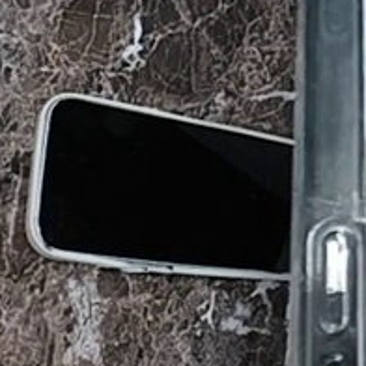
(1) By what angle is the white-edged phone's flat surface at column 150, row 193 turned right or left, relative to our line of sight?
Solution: Right by 22°
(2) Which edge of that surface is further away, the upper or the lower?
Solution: The upper edge
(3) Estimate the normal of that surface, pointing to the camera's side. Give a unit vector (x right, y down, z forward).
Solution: [0.42, -0.18, -0.89]
